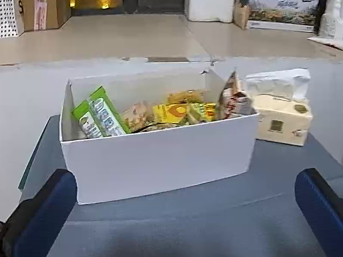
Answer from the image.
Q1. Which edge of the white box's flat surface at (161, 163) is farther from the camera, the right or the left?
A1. The right edge

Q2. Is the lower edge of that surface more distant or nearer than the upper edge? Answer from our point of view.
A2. More distant

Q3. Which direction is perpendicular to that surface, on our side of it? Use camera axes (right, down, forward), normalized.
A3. (0.29, 0.56, -0.78)

